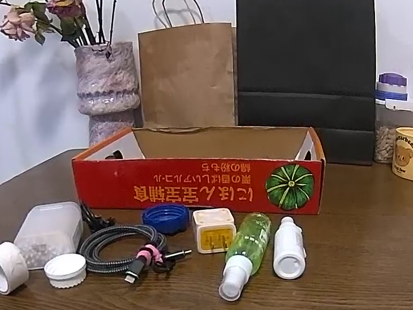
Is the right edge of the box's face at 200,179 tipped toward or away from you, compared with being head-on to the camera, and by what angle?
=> toward by 12 degrees
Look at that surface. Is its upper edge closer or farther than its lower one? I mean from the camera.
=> closer
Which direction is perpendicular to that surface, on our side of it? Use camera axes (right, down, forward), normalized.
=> (-0.17, 0.29, -0.94)
